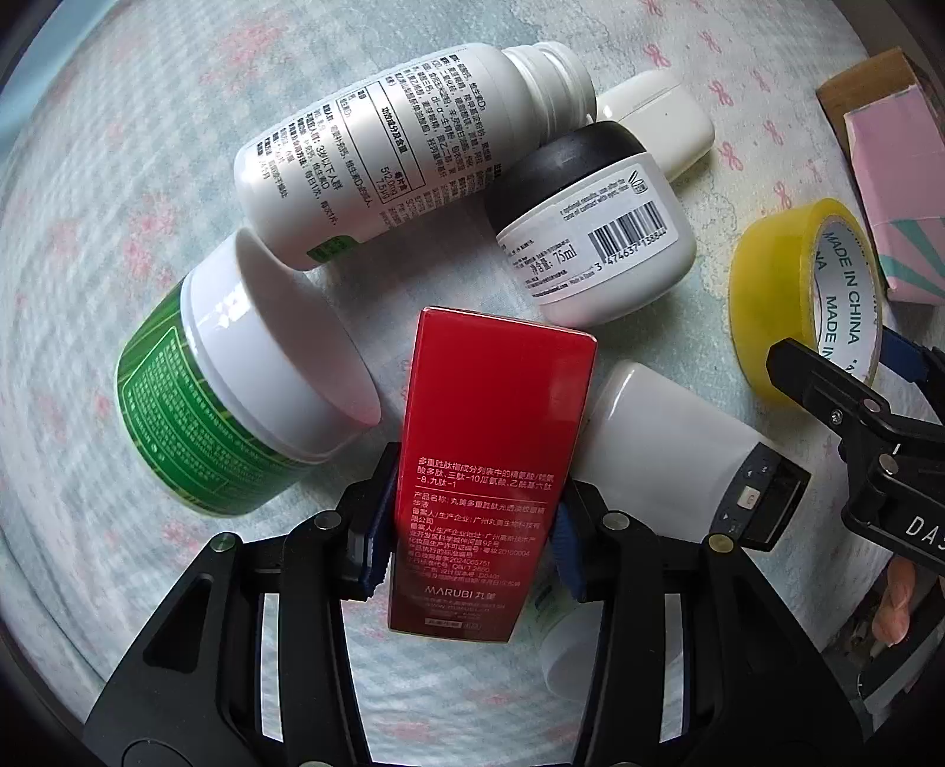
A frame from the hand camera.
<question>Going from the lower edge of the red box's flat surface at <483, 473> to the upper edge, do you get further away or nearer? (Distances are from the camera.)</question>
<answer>nearer</answer>
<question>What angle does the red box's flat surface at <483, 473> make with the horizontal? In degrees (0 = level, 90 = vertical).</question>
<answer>1 deg</answer>
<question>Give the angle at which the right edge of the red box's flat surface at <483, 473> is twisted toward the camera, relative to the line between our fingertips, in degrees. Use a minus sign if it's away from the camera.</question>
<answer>-3</answer>
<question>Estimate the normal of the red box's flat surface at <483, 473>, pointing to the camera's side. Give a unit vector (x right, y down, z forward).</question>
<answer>[0.06, 0.17, -0.98]</answer>
